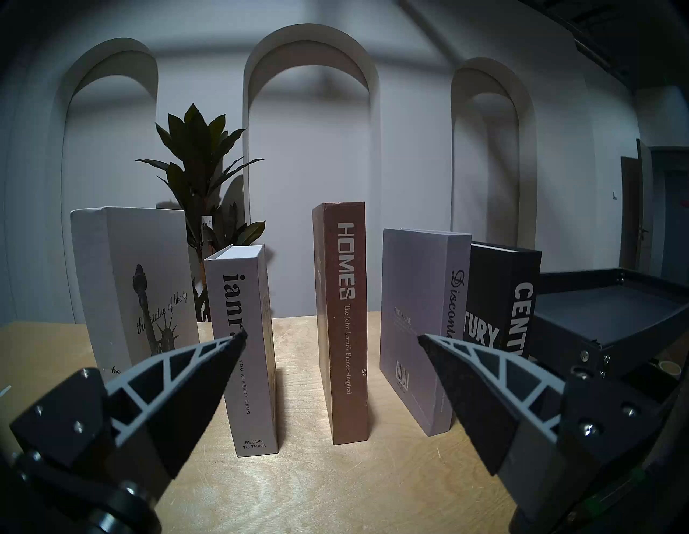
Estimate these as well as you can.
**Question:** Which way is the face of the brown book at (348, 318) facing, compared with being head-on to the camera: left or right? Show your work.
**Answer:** Normal (right, down, forward): x=0.18, y=0.18, z=-0.97
Result: right

